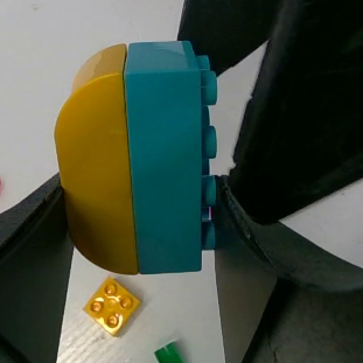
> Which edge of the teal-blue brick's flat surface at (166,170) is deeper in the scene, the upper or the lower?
lower
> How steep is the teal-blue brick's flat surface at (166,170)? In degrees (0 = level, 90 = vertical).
46 degrees
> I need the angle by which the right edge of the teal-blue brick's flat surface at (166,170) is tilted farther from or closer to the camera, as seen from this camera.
4 degrees farther
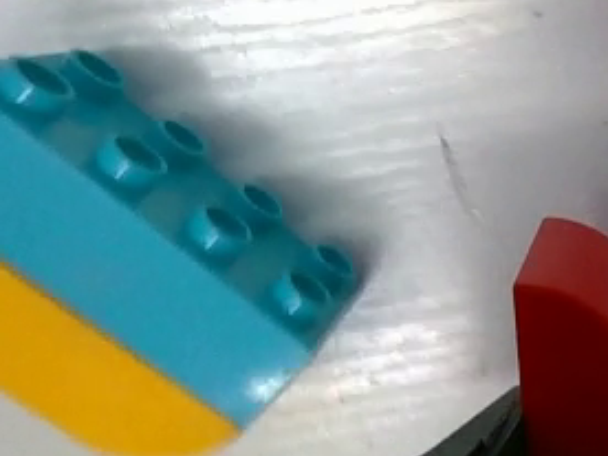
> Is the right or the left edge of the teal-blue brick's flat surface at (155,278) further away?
left
